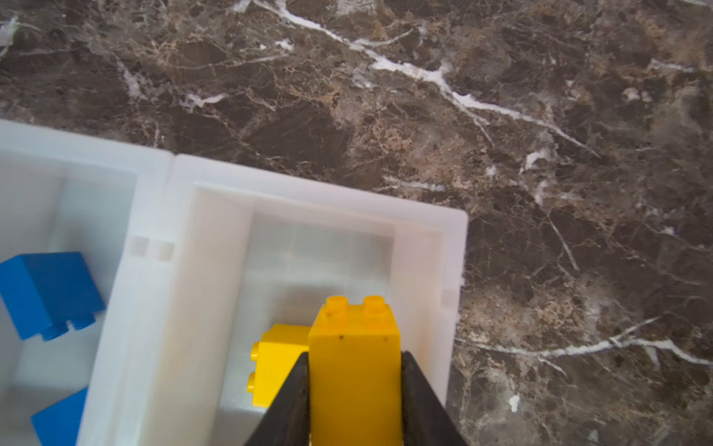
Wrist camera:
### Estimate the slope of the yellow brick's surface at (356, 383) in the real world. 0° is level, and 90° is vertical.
8°

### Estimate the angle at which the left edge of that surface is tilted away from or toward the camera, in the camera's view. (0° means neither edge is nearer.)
Away from the camera by 1°

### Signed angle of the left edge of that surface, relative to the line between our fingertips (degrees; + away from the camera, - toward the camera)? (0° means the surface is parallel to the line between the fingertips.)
2

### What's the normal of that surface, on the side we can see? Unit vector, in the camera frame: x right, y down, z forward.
x=-0.02, y=-0.05, z=-1.00

